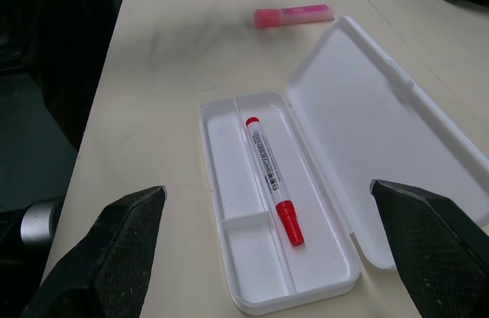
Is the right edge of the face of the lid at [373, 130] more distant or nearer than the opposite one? Nearer
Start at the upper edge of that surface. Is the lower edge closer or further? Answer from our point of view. Closer
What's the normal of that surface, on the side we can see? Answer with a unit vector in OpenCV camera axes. x=-0.86, y=-0.16, z=-0.49
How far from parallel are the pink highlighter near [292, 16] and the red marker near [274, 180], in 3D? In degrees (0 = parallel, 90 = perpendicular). 87°
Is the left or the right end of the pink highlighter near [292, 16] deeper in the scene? The right end
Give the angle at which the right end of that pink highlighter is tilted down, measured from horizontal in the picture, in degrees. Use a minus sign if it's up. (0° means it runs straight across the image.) -5
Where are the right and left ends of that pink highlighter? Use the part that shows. [333, 12] and [253, 19]
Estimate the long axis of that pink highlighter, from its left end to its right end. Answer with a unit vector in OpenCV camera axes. x=0.98, y=-0.14, z=0.12
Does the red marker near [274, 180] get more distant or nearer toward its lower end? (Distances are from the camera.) Nearer
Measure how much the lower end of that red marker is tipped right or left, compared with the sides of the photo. 20° right
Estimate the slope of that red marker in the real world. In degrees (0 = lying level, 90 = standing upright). 2°
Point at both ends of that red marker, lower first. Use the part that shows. [298, 245] and [250, 117]
